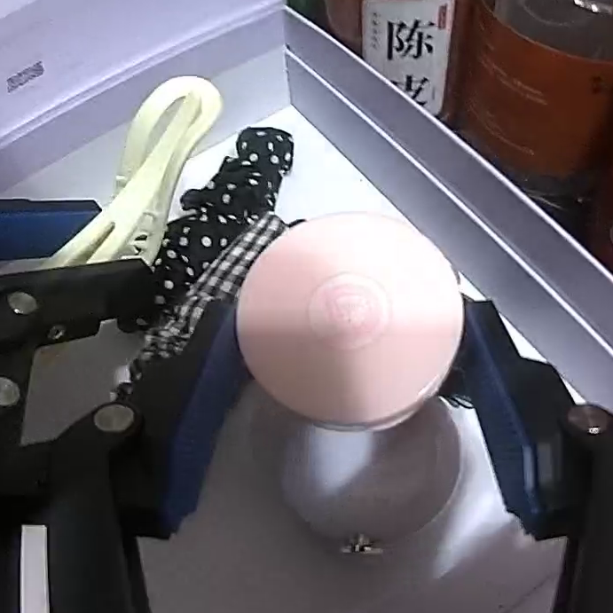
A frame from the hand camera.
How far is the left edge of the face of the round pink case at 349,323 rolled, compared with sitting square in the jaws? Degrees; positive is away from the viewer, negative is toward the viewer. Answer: 6
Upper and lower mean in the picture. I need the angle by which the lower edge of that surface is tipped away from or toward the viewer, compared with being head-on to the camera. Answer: toward by 18°
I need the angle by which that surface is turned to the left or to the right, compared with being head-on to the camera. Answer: left by 6°
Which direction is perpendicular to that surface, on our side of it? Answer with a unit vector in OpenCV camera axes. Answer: (-0.17, -0.33, -0.93)
